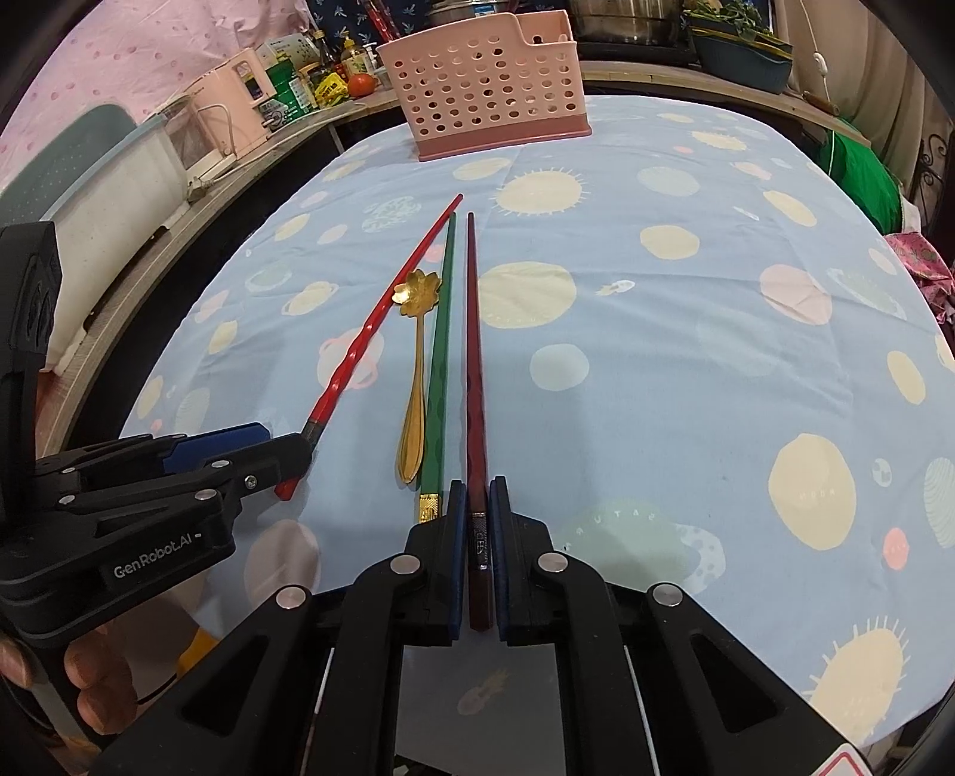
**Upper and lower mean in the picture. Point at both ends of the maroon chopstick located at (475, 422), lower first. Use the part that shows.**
(481, 631) and (470, 212)

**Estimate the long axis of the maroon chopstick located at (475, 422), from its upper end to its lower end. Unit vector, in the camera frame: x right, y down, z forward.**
(0.03, 0.79, -0.62)

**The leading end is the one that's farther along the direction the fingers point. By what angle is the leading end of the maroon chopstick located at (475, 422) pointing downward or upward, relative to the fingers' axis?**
39 degrees up

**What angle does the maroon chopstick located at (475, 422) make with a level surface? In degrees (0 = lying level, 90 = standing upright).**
3 degrees

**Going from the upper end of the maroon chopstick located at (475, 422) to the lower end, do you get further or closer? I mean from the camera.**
closer

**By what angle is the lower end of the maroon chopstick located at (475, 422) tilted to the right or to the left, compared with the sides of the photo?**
2 degrees right

